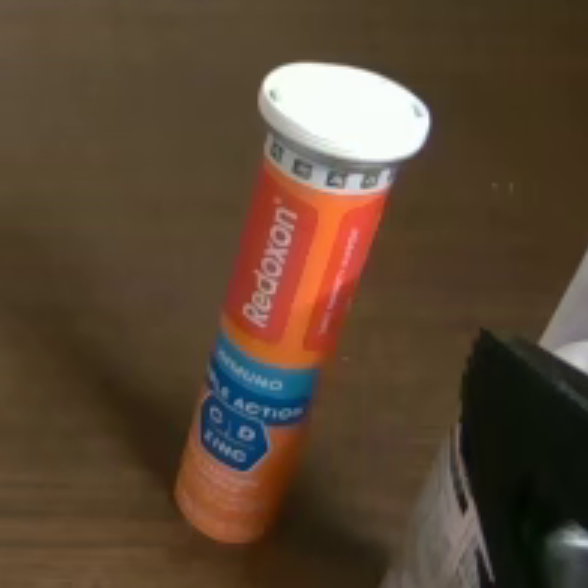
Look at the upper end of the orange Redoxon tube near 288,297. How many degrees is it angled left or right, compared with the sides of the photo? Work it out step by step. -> Ends: upper 361,68; lower 209,537
Result: right by 18°
